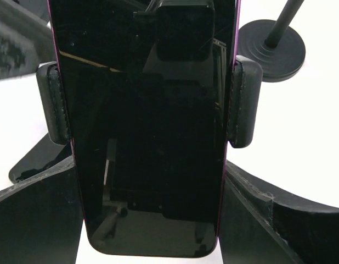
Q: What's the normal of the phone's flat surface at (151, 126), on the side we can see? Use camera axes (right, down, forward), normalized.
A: (0.02, 0.37, -0.93)
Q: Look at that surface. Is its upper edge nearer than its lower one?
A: Yes.
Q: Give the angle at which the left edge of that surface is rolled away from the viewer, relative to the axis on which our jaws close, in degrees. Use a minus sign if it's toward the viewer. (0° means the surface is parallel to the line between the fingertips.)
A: 2
